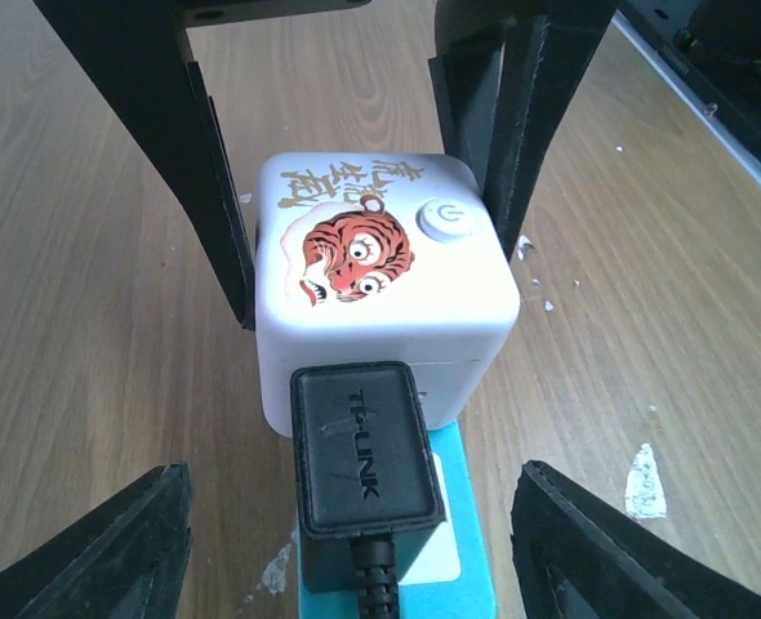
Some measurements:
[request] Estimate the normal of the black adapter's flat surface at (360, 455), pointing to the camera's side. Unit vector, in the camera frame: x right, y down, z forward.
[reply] x=0.09, y=-0.61, z=-0.79
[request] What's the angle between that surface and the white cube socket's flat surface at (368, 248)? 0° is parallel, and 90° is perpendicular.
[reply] 4°.
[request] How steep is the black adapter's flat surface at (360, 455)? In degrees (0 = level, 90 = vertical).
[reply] 2°.
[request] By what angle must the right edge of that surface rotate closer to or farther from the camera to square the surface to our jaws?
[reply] Turn it 3° closer to the camera.
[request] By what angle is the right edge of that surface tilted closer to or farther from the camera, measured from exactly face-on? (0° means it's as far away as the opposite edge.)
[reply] 3° farther.
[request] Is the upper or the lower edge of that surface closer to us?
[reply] Lower.
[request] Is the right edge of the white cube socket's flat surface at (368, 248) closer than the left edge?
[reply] No.
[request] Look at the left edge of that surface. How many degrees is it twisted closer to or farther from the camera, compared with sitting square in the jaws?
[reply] 6° closer.
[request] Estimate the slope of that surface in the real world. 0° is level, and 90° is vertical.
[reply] 4°.
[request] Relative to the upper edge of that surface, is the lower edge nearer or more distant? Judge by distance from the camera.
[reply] Nearer.
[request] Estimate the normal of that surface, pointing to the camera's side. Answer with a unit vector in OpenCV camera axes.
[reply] x=0.14, y=-0.59, z=-0.80
